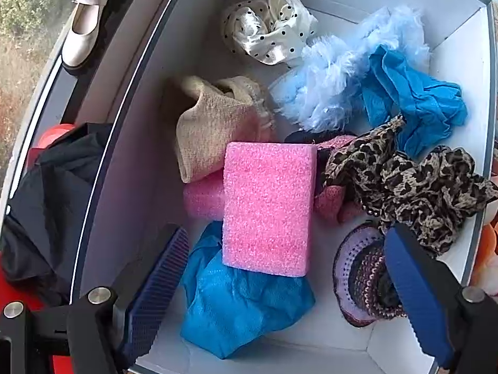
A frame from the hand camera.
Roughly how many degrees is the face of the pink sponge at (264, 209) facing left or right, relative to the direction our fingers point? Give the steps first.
Normal (right, down, forward): (-0.30, 0.12, -0.95)
Fingers: (0.10, -0.39, 0.92)
Result: Left by 12 degrees.
